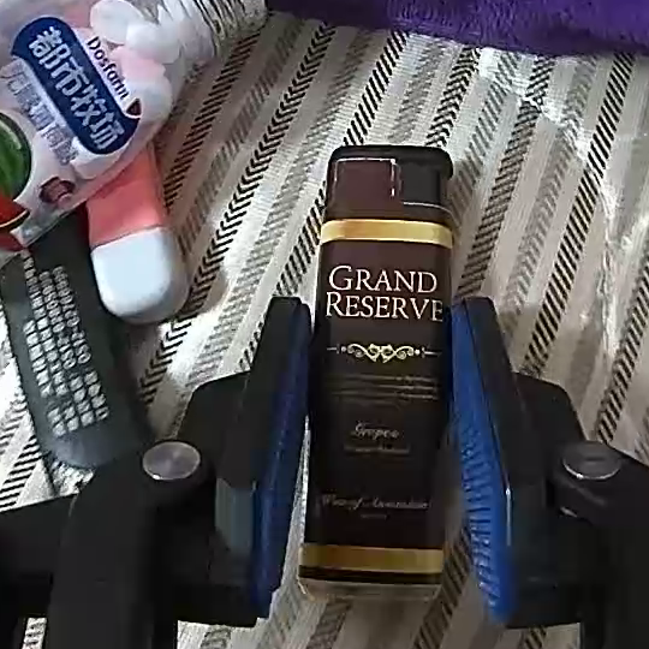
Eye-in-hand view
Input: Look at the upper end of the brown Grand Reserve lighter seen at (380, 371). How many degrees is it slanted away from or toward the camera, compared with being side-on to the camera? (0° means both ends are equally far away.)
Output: 11 degrees away
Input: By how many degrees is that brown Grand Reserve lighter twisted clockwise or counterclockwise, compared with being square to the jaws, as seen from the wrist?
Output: 1 degree clockwise
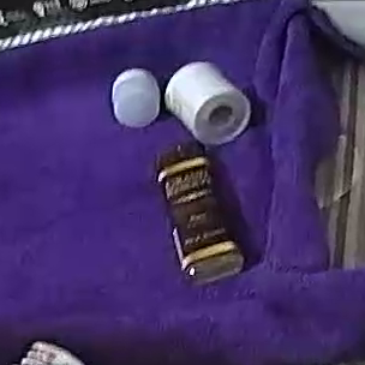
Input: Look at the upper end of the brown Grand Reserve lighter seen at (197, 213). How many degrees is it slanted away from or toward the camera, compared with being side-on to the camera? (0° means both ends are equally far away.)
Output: 49 degrees away
